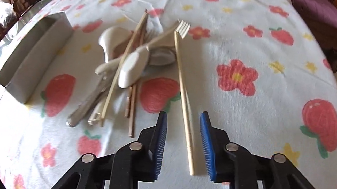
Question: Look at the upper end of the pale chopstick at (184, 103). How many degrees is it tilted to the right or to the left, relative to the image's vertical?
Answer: to the left by 7 deg

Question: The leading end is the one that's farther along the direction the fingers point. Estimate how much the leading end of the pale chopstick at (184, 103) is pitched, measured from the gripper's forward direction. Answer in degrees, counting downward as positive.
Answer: -37

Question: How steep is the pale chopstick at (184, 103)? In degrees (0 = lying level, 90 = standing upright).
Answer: 0 deg

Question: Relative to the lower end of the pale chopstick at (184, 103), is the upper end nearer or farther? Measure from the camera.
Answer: farther

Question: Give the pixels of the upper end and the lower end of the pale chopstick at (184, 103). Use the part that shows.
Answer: (176, 30) and (193, 175)

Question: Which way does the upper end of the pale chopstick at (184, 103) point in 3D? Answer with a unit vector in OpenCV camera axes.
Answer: x=-0.05, y=-0.85, z=0.53

